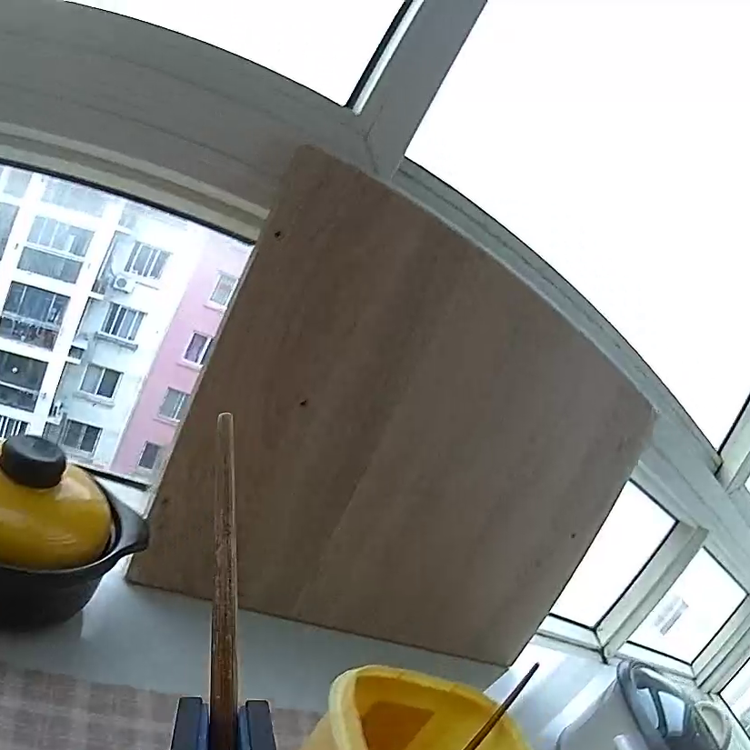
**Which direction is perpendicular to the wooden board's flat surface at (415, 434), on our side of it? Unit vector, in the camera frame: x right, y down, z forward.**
[0.44, 0.22, -0.87]

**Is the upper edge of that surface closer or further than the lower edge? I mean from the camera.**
closer

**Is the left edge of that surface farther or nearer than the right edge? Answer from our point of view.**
nearer

